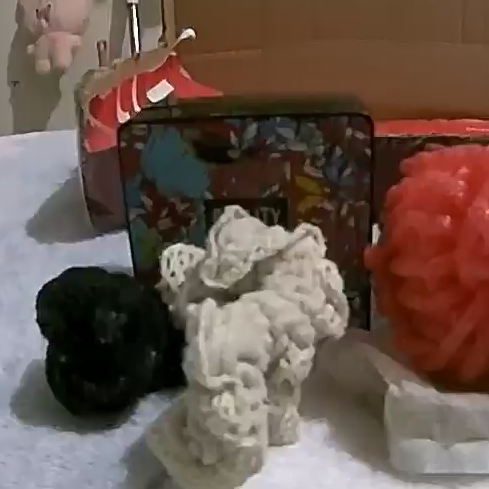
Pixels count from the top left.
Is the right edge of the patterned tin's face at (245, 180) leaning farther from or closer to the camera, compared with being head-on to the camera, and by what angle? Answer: Closer by 7°
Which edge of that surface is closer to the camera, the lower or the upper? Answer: Upper
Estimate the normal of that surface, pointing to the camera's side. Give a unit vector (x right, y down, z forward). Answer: x=-0.11, y=0.33, z=-0.94
